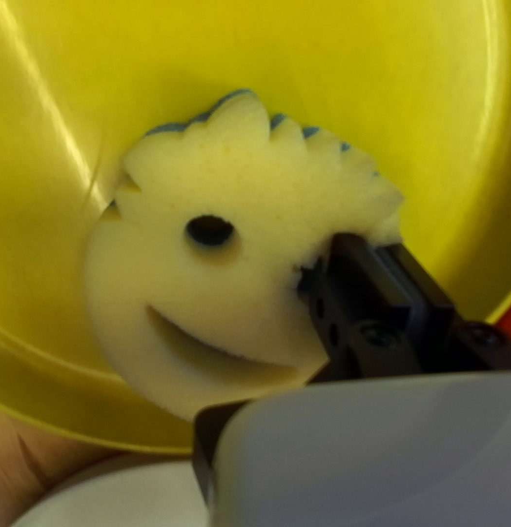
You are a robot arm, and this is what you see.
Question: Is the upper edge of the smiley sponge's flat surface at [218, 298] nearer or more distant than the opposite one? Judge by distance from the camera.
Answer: Nearer

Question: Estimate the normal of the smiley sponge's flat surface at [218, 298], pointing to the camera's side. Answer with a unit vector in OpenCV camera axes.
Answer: [-0.01, 0.37, -0.93]

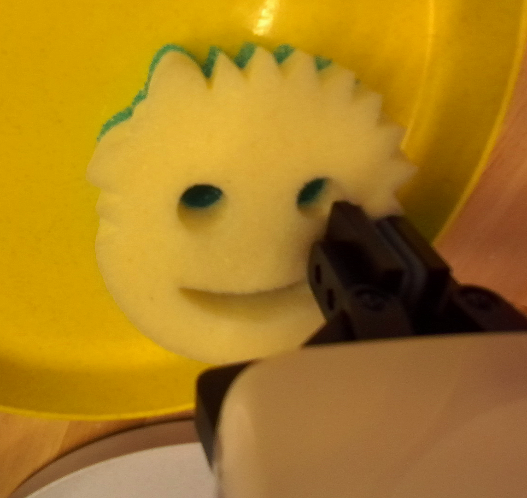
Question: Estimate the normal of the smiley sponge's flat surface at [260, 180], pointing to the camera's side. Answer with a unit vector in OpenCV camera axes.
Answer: [0.29, 0.44, -0.85]

